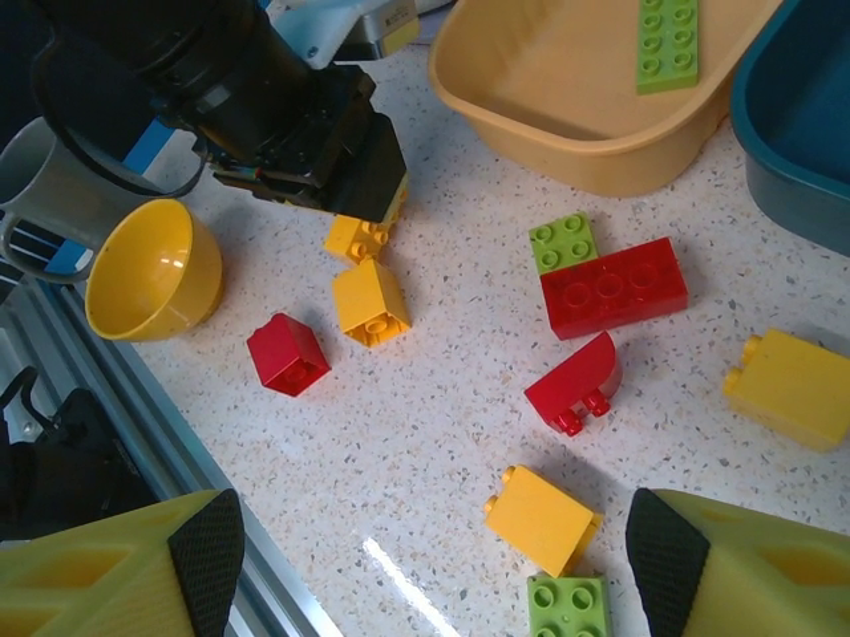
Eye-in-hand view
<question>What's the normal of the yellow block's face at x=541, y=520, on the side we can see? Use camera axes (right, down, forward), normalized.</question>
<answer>x=-0.44, y=-0.34, z=-0.83</answer>
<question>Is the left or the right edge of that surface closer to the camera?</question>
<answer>right</answer>
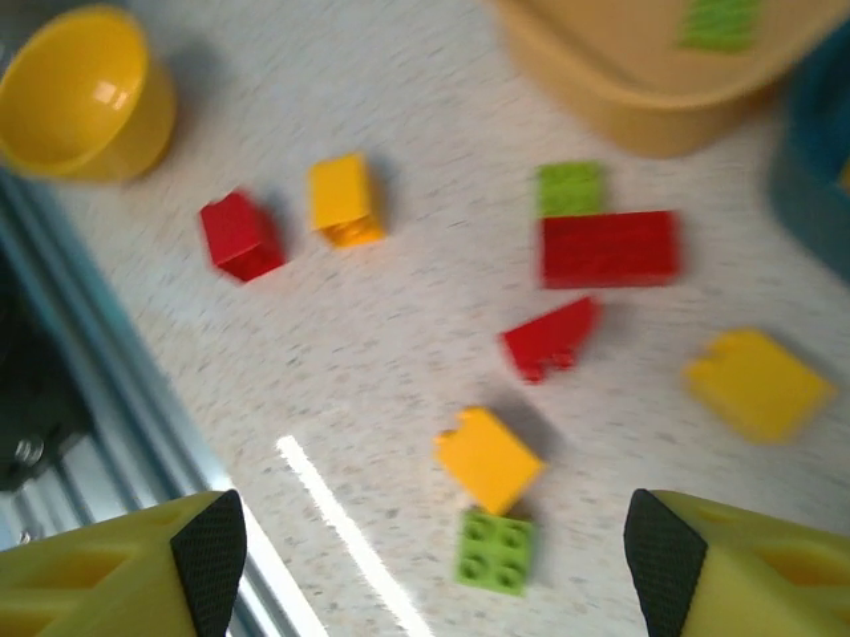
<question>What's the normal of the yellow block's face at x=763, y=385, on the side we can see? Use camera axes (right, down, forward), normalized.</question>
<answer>x=-0.25, y=-0.23, z=-0.94</answer>
